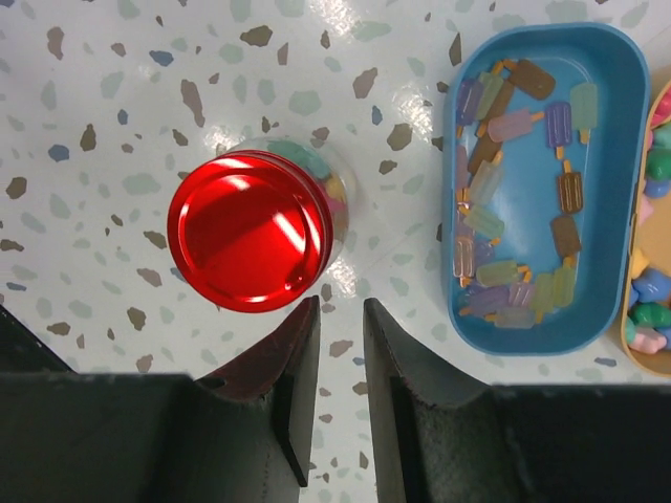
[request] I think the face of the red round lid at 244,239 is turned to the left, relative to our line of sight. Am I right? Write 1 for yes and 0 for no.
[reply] 1
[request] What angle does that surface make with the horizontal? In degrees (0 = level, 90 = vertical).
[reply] 2°.
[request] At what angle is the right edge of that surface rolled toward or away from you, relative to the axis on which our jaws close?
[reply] Toward me by 7°.
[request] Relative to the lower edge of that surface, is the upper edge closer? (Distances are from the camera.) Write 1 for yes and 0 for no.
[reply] 1
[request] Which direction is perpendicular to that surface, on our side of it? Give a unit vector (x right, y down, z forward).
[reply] [-0.14, 0.27, -0.95]
